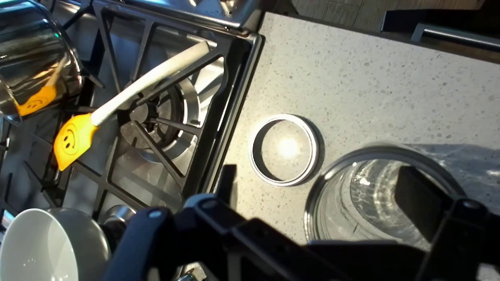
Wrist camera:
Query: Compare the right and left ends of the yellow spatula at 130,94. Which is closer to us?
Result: right
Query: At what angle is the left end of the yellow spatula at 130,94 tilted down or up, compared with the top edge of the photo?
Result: 35° down
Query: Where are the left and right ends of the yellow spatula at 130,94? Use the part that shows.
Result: 43,155 and 205,40
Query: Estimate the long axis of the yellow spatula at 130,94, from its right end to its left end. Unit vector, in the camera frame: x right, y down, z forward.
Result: [-0.83, 0.45, 0.33]
